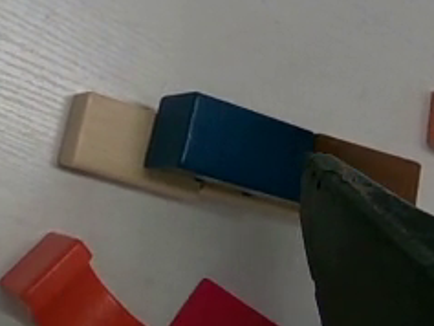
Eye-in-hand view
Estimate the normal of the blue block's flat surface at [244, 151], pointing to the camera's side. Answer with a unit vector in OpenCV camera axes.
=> x=0.54, y=0.01, z=-0.84
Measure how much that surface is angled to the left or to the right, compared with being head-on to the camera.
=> 35 degrees to the right
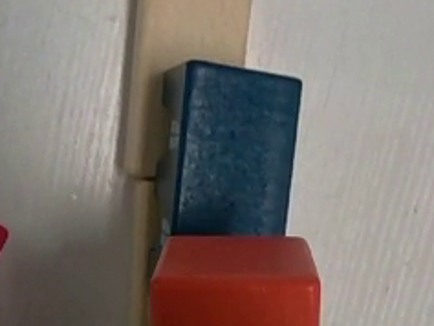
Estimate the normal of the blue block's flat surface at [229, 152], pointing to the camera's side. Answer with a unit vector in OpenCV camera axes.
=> x=0.27, y=0.03, z=-0.96
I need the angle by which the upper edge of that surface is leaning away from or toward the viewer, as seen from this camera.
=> 1 degree toward the viewer
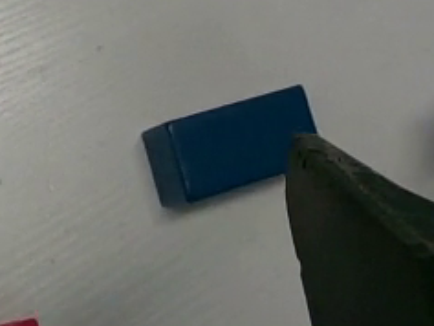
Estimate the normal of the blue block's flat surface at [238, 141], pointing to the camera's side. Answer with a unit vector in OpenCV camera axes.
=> x=0.41, y=-0.11, z=-0.91
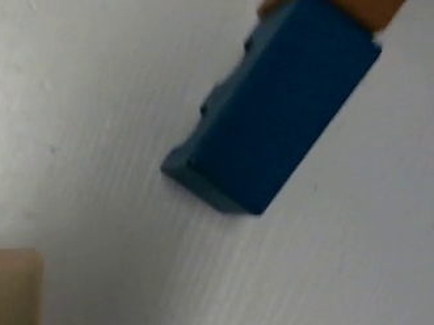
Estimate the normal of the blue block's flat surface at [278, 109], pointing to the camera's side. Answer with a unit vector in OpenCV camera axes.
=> x=0.36, y=-0.06, z=-0.93
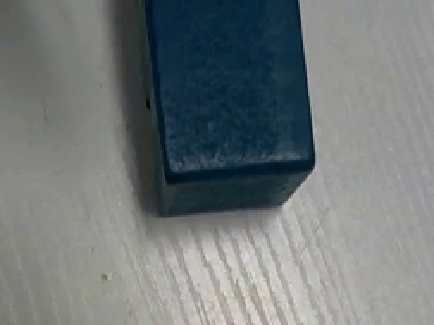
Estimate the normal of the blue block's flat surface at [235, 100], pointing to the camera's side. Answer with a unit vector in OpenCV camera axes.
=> x=0.14, y=-0.29, z=-0.95
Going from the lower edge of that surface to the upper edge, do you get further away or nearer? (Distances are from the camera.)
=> further away
